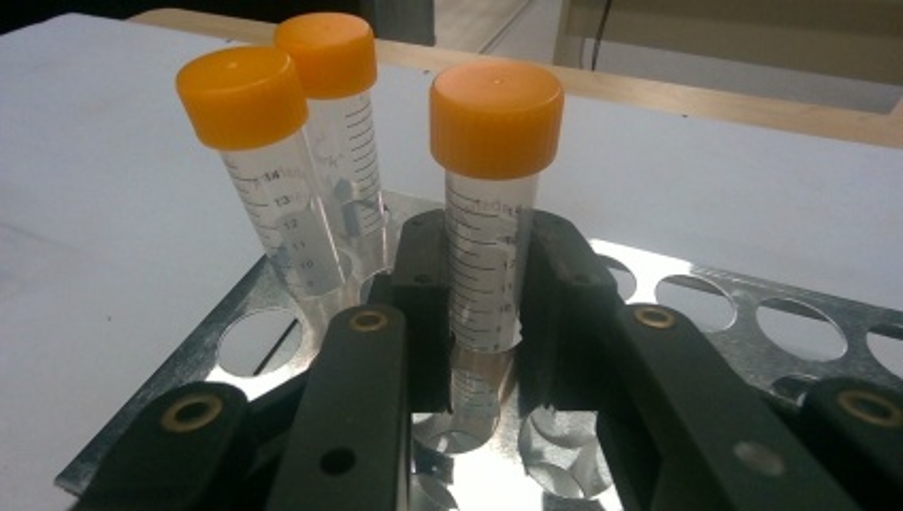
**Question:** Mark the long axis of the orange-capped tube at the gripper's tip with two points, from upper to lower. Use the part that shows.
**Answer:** (493, 60) and (484, 352)

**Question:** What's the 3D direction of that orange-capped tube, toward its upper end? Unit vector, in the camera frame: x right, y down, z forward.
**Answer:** x=-0.04, y=-0.68, z=-0.73

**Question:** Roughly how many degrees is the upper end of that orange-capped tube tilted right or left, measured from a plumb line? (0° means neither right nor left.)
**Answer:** Left by 2 degrees

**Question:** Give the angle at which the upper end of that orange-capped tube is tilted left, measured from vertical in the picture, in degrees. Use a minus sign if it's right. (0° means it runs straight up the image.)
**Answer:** -2

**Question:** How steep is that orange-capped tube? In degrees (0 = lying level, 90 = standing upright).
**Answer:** 87 degrees

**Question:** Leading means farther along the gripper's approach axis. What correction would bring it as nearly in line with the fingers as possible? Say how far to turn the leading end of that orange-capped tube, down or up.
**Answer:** Turn it up by 61 degrees

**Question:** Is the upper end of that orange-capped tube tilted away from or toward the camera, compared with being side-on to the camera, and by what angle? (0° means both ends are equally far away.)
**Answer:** Toward the camera by 46 degrees

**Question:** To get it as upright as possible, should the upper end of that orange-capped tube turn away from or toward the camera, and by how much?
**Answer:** Turn it away from the camera by 2 degrees

